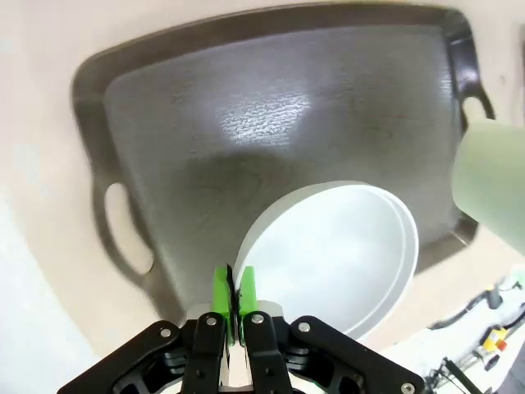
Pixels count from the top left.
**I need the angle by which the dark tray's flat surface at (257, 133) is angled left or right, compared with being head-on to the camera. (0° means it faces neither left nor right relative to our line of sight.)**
Right by 10 degrees.

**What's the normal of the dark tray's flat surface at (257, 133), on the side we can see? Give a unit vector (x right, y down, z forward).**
x=0.20, y=0.31, z=-0.93

